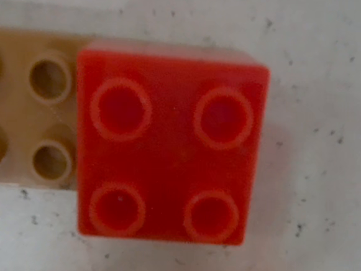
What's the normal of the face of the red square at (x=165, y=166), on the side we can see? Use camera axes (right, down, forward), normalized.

x=0.05, y=0.21, z=-0.98

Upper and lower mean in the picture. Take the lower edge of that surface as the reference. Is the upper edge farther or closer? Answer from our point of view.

Closer.

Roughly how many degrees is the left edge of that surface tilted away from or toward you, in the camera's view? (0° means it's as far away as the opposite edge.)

Toward me by 1 degree.

